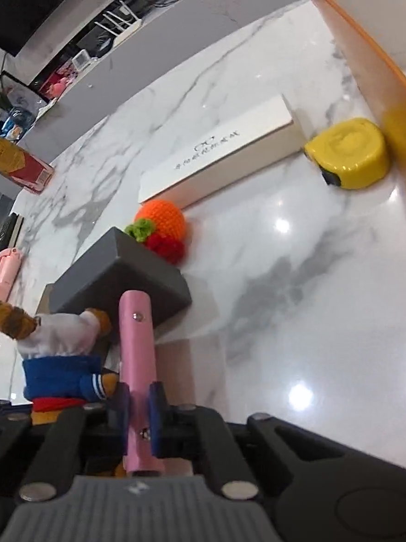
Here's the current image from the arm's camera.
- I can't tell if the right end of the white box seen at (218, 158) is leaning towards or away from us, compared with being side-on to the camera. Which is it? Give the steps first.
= Ends: right (297, 119); left (139, 202)
Axis, left to right (right, down, forward): (0.83, -0.32, -0.45)
Result: Towards us.
